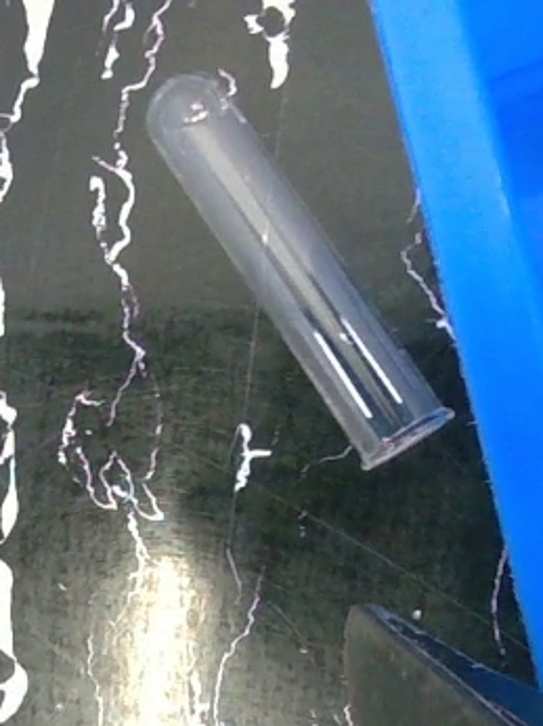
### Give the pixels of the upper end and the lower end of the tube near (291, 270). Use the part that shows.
(165, 82) and (408, 447)

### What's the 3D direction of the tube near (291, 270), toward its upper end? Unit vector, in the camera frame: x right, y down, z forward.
(-0.54, -0.82, 0.19)

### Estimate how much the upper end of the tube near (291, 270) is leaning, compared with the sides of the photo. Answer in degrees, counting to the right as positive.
-34

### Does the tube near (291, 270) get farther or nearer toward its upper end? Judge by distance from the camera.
farther

